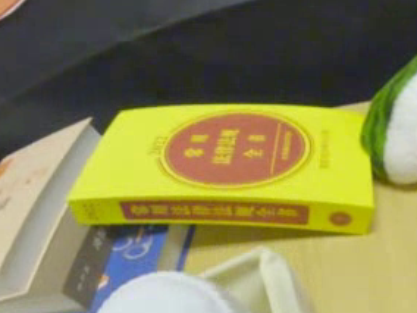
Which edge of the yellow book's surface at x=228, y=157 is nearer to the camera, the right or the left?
Right.
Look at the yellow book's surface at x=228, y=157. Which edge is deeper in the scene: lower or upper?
Upper.
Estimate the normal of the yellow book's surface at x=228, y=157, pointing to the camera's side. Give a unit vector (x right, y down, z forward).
x=-0.15, y=-0.76, z=-0.63
